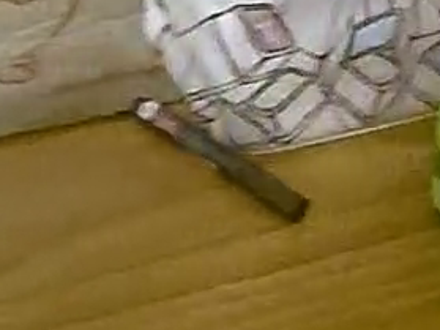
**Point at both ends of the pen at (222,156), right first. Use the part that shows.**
(304,216) and (138,99)

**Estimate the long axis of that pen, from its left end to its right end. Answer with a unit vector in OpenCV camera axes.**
[0.69, 0.47, -0.54]

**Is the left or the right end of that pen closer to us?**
The right end

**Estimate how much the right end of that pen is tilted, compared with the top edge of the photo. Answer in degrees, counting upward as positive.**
-35

